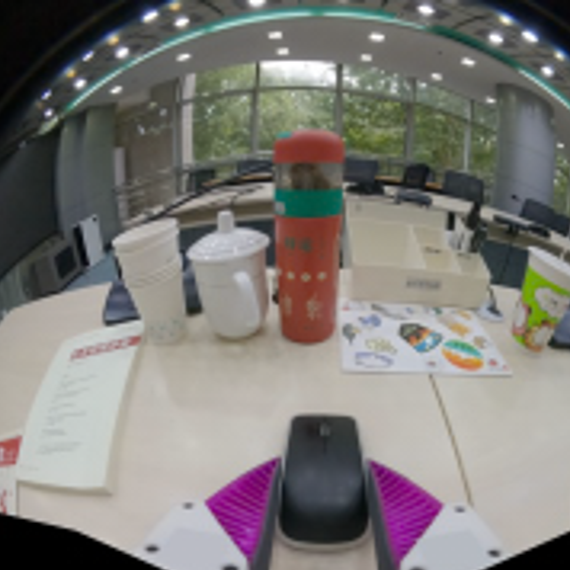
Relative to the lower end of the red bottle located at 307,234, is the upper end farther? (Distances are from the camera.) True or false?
False
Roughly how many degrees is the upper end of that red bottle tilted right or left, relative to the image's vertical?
0°
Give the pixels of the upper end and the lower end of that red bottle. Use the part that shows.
307,132 and 308,341
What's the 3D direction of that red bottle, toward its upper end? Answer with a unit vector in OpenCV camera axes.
[-0.05, -0.92, -0.38]
